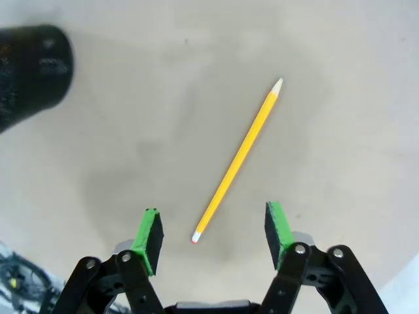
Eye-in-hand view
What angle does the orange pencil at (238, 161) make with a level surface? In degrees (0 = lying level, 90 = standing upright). 0 degrees
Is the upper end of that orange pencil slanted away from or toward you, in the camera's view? Toward
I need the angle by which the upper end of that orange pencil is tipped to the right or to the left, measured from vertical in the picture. Right by 29 degrees
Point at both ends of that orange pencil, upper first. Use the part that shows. (282, 78) and (192, 242)
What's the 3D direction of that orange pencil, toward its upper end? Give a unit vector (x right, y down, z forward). x=0.40, y=-0.83, z=-0.39
